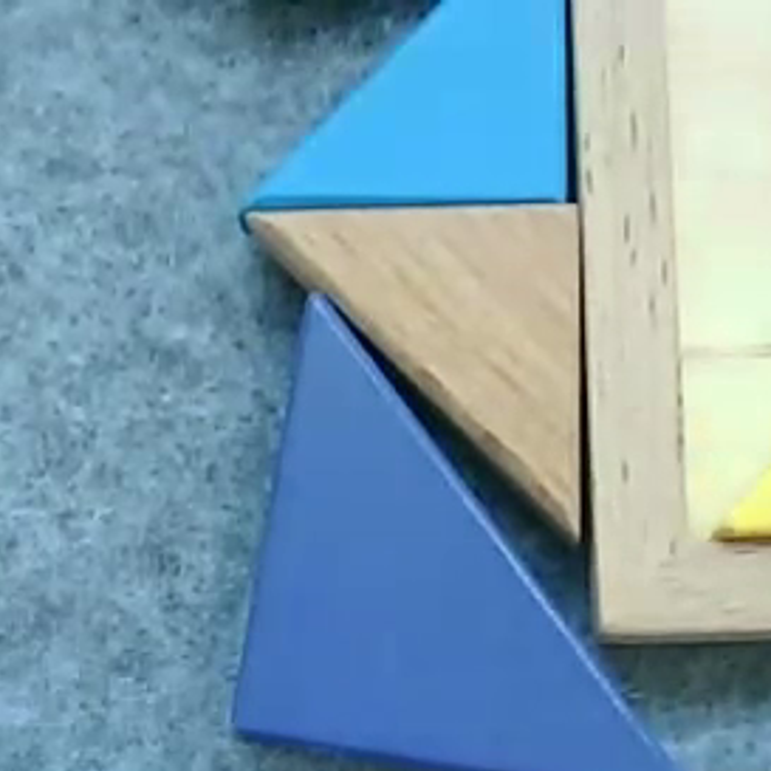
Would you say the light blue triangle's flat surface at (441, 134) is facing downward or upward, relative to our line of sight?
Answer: upward
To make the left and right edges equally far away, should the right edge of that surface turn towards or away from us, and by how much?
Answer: turn it 3° away from us
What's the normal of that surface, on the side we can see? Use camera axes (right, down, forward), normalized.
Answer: (-0.08, -0.31, -0.95)
